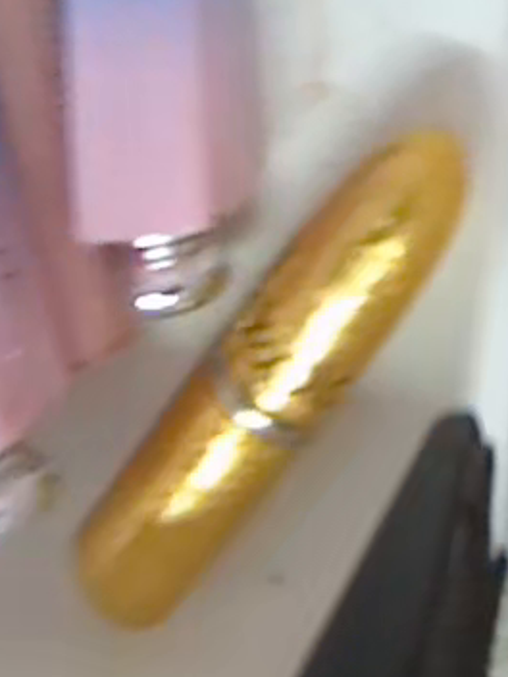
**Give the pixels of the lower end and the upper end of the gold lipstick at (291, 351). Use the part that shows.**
(97, 609) and (452, 137)

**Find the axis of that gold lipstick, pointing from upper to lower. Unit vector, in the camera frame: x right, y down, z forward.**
(-0.57, 0.68, 0.45)

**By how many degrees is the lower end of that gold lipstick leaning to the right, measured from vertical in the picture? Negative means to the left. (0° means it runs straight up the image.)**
-37

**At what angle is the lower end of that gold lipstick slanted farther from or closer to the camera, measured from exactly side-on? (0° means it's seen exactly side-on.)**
farther by 27°

